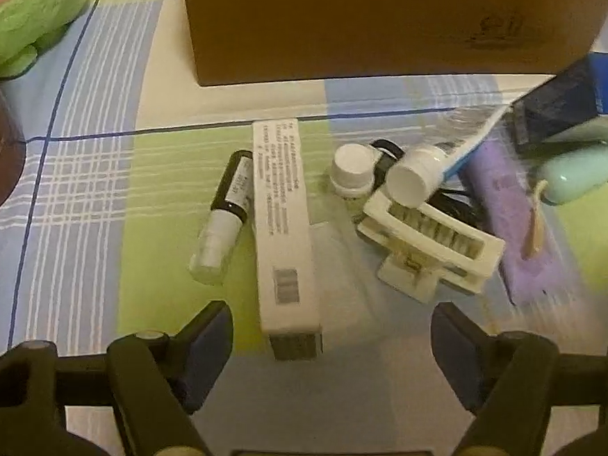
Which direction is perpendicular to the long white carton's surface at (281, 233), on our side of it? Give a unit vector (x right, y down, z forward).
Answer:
[0.00, -0.55, -0.84]
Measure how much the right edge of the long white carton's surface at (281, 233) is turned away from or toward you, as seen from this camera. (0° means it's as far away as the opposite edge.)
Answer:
2 deg toward.
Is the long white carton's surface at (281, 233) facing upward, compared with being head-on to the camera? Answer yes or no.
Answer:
Yes.
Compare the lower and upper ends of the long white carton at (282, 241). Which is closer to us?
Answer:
Lower.
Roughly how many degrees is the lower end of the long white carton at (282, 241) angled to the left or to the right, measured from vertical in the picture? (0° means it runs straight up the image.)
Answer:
4 deg right.
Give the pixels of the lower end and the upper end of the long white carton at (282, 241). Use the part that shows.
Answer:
(292, 361) and (274, 120)
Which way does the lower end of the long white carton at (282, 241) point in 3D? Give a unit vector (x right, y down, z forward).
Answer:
[0.09, 0.84, -0.54]
